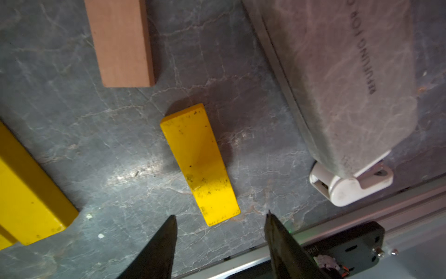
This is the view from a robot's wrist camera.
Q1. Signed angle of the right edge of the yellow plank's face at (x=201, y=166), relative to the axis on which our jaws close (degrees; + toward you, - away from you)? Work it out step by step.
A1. Normal (right, down, forward): (0.17, 0.35, -0.92)
Line between the fingertips: (1.00, 0.01, 0.01)
Result: -9

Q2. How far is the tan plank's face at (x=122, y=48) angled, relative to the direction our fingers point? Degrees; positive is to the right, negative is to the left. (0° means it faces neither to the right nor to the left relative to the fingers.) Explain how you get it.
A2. Normal (right, down, forward): (0.17, 0.33, -0.93)
Fingers: (-0.01, -0.46, 0.89)
Result: 9

